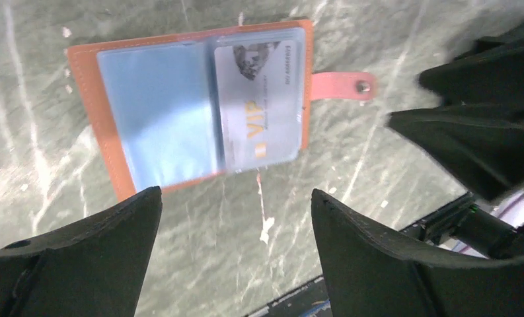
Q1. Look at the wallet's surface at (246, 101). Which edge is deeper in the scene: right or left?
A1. Right

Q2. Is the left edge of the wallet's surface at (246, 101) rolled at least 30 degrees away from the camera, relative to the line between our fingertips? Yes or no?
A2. No

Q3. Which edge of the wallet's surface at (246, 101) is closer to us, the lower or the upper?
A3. Upper

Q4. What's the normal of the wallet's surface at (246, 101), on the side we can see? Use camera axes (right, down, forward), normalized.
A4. x=0.36, y=0.45, z=-0.82

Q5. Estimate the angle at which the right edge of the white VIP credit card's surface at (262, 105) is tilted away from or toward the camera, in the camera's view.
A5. Away by 24 degrees

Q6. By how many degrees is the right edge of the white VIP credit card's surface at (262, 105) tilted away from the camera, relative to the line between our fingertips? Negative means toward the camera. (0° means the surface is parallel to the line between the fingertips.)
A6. 21

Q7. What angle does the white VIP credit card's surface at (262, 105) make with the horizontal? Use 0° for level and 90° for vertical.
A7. 6 degrees

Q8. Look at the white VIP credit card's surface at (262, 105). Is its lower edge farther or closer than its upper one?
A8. Farther

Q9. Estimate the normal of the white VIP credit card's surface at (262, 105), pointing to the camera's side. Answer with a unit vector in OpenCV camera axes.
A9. x=0.39, y=0.45, z=-0.80

